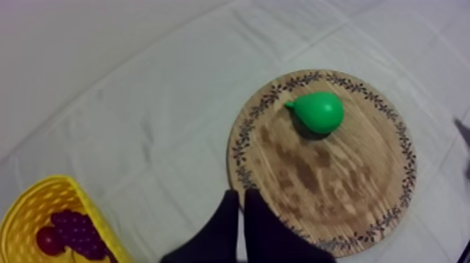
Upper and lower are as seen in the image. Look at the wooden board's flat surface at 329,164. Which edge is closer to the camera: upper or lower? the lower edge
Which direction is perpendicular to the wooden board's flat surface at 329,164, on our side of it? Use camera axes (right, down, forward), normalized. [-0.09, -0.39, -0.92]
